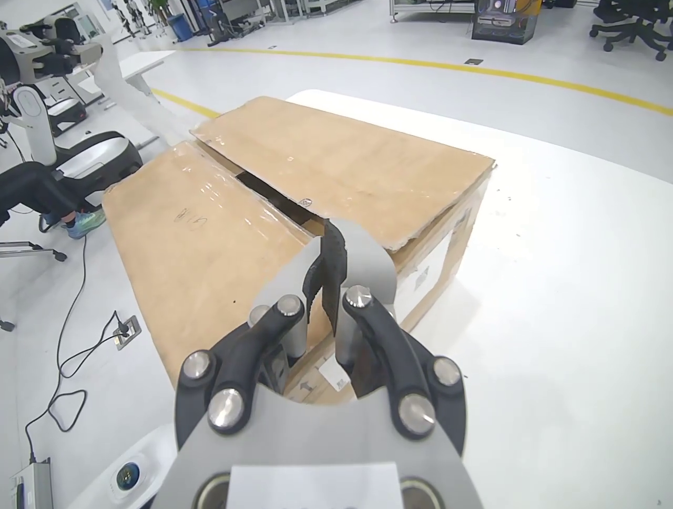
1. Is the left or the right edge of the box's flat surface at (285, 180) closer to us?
right
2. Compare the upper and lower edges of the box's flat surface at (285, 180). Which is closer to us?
lower
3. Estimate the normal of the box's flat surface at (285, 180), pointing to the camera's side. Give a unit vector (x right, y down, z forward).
x=-0.16, y=-0.57, z=-0.80
